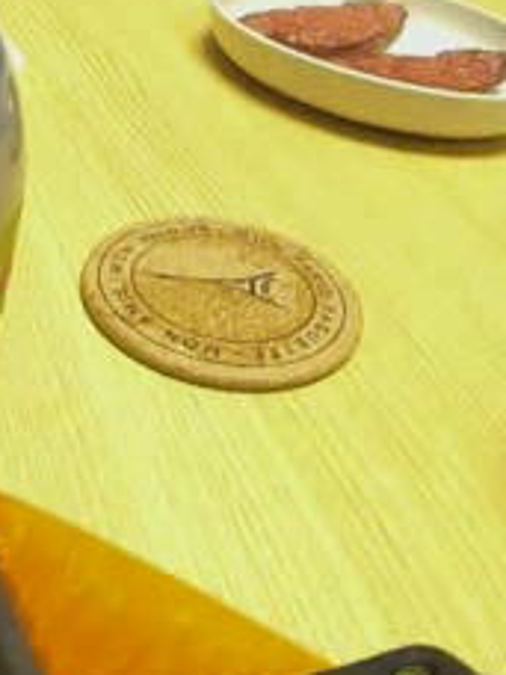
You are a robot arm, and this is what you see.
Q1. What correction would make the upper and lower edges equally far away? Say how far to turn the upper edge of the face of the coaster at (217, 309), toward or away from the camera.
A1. Turn it toward the camera by 54 degrees

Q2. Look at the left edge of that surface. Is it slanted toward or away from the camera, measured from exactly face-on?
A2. Toward the camera

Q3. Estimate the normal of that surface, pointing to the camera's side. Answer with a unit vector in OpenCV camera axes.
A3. (0.23, -0.77, -0.59)

